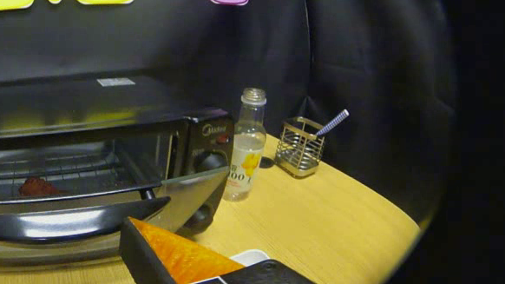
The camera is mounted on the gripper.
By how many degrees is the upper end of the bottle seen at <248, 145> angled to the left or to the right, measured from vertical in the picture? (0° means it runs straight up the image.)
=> To the right by 10 degrees.
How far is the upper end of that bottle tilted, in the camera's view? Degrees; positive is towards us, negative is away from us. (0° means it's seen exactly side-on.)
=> 15
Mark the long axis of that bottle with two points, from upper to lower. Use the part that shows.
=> <254, 88> and <234, 201>
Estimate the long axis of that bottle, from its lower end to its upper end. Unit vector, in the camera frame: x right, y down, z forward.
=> (0.14, -0.96, -0.24)
